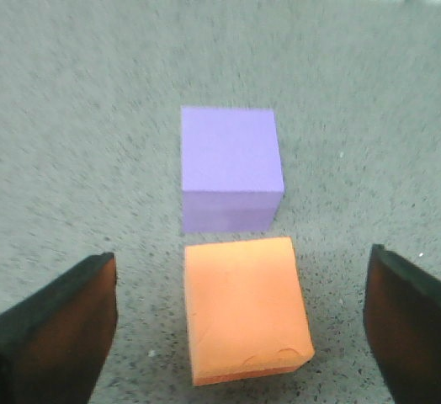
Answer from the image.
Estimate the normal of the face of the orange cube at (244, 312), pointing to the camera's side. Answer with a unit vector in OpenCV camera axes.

(0.07, -0.45, -0.89)

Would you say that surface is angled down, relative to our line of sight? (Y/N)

N

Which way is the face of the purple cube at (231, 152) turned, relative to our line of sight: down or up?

up

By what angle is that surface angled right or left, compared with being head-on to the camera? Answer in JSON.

{"direction": "right", "degrees": 6}

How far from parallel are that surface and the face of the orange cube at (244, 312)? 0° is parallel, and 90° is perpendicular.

1°

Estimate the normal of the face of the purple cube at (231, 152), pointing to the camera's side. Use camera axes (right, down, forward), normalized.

(0.07, -0.44, -0.89)

